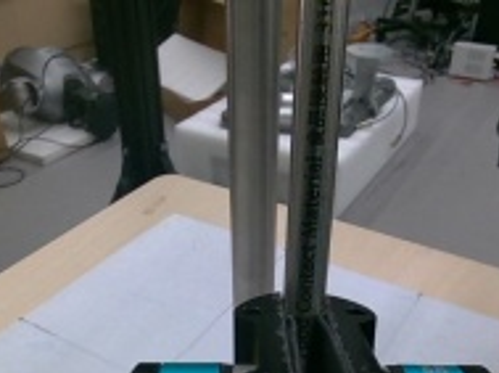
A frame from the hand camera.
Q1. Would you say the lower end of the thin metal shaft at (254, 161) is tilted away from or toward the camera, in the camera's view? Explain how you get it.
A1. Ends: lower (253, 303); upper (255, 1)
Axis, upper to lower (right, down, forward): (0.00, 0.91, 0.41)
Result: Away from the camera

